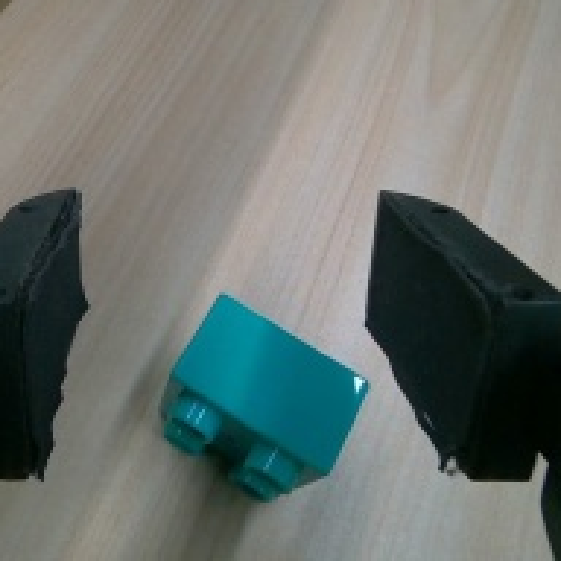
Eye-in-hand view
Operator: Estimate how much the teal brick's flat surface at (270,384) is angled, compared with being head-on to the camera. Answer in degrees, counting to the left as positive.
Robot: -13
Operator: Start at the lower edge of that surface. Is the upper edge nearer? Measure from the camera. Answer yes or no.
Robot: no
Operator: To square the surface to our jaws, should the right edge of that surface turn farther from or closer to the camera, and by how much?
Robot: turn it 5° closer to the camera
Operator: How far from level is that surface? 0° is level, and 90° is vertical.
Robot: 1°
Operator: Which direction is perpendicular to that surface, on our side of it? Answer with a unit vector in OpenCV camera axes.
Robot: x=0.22, y=-0.39, z=-0.89
